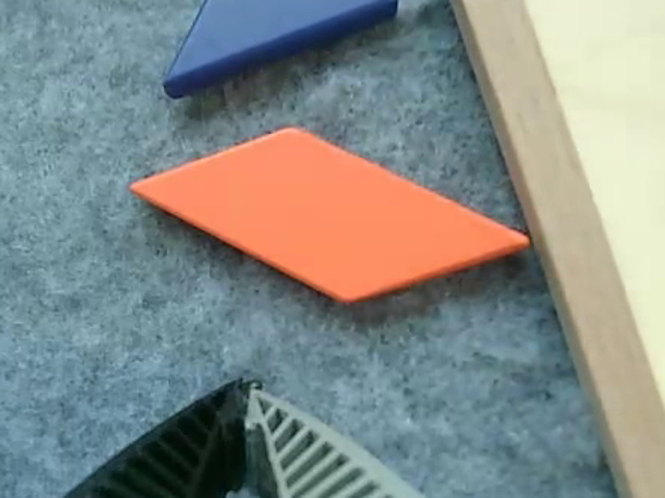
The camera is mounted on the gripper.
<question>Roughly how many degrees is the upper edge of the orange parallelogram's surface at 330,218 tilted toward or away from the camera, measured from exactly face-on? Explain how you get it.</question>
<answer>Normal (right, down, forward): x=-0.08, y=-0.12, z=-0.99
Result: Away by 9 deg.</answer>
